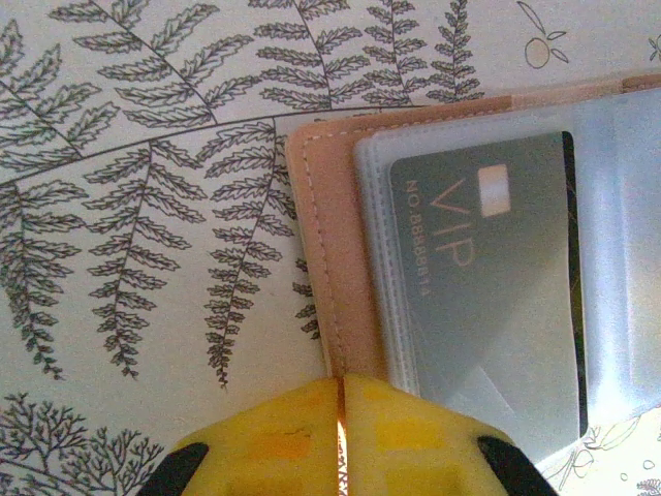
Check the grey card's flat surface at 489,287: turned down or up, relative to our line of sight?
down
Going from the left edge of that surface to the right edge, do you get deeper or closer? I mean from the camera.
deeper
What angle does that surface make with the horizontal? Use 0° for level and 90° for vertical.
0 degrees
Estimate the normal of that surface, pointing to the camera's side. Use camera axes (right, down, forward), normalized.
[0.36, 0.11, -0.93]
